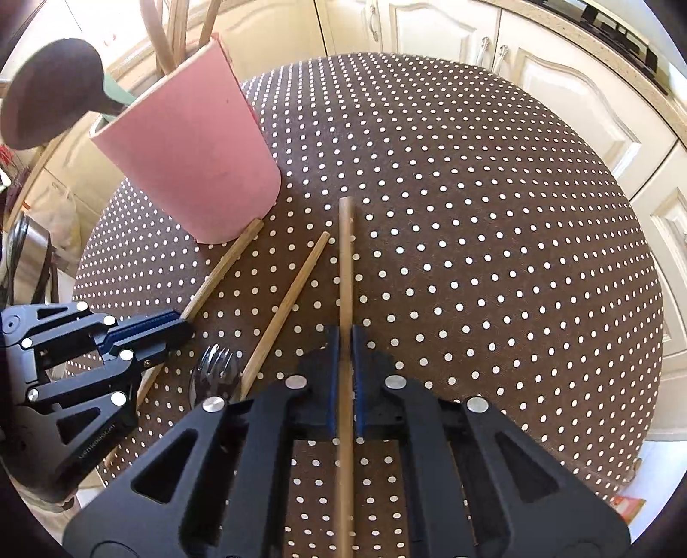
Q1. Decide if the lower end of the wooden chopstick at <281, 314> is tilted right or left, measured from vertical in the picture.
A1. Left

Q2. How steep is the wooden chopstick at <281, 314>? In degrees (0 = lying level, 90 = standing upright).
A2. 0 deg

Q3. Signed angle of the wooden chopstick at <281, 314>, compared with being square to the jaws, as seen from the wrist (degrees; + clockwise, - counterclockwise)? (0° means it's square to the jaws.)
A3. 31

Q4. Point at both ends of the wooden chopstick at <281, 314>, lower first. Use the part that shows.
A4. <237, 397> and <327, 232>

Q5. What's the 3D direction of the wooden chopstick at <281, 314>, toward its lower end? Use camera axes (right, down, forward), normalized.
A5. [-0.45, 0.86, -0.23]

